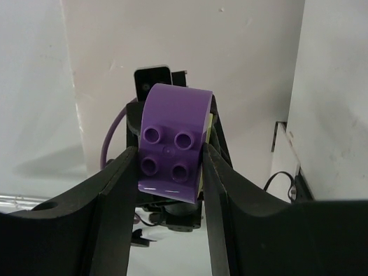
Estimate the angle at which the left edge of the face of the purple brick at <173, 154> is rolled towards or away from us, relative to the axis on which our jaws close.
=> Away from us by 8°.
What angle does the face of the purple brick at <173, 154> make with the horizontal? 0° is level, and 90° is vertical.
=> 88°.
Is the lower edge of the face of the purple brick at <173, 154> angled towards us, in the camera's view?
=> No.
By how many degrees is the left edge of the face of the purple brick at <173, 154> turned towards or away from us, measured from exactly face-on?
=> Away from us by 10°.
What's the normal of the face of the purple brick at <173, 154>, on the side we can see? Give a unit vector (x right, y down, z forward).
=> (-0.13, 0.17, -0.98)
